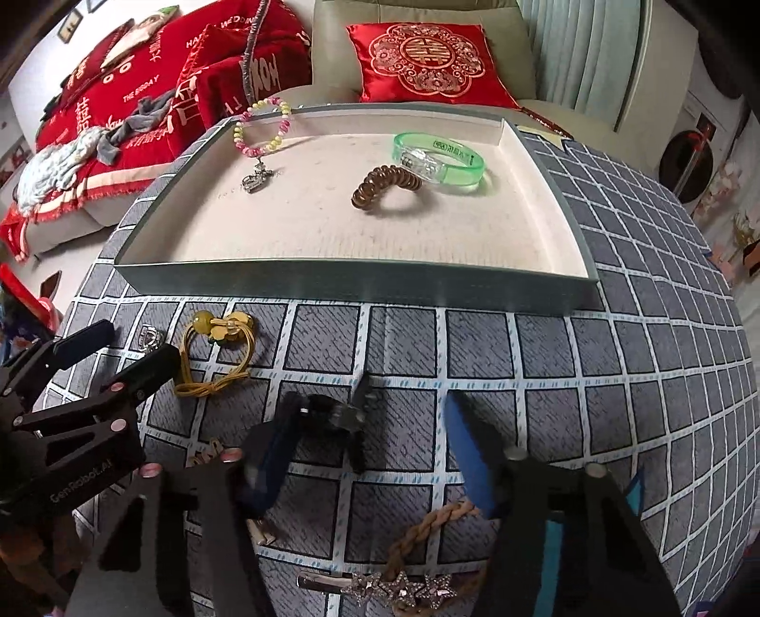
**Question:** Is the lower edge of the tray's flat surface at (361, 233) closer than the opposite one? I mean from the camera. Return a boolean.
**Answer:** True

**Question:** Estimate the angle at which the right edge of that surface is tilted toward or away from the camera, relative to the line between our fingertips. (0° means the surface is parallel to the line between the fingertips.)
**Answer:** 2° toward

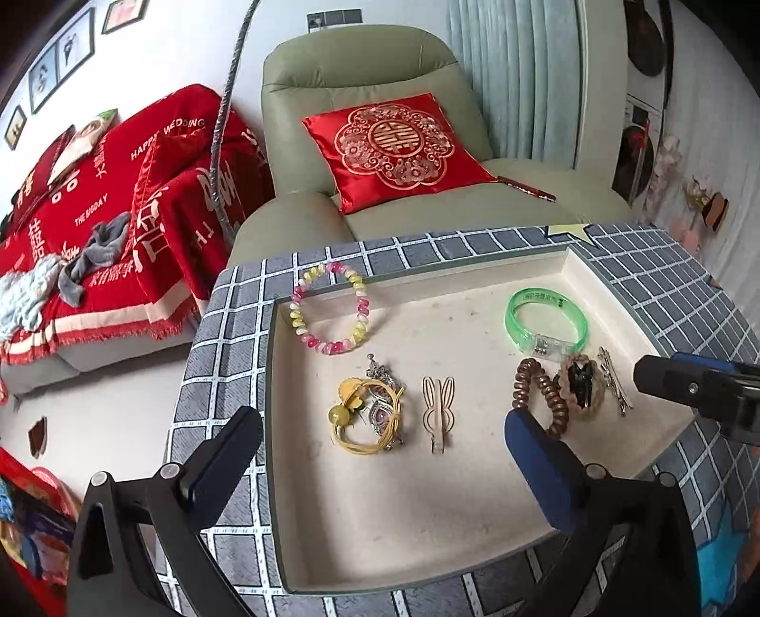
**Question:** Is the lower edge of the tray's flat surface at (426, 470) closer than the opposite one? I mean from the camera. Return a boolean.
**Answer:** True

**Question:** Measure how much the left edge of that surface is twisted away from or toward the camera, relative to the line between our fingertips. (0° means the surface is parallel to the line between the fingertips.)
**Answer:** 6° away

